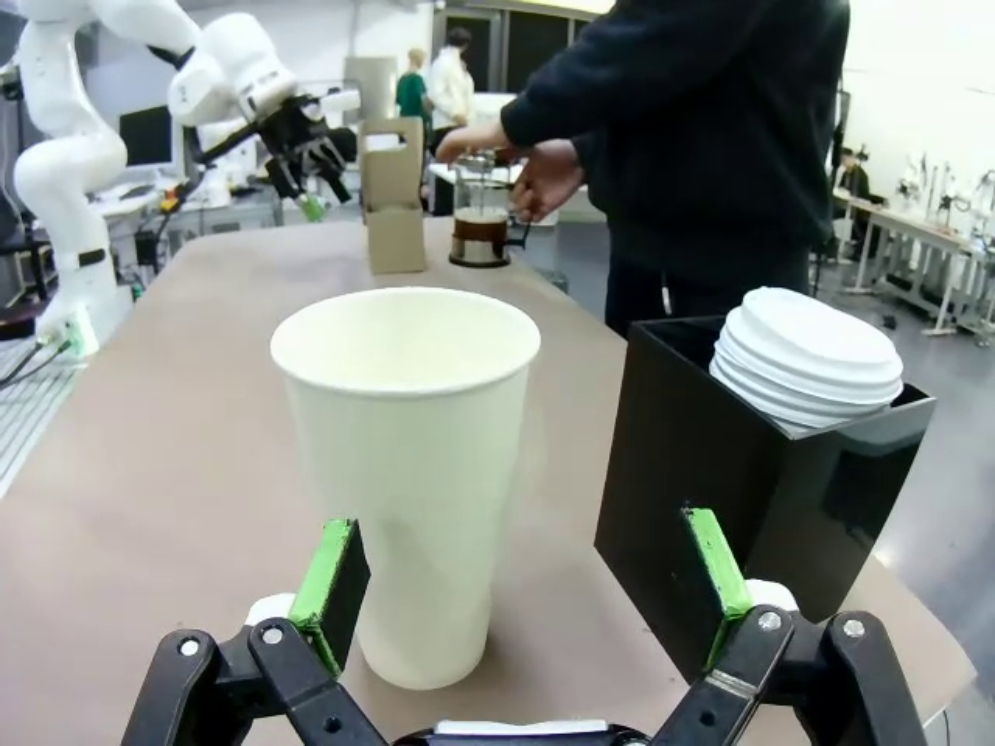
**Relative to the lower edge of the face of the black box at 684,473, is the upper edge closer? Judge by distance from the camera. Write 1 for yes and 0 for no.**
1

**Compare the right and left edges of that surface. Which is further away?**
left

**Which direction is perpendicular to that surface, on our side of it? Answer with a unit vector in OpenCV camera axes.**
(-0.93, 0.11, -0.34)

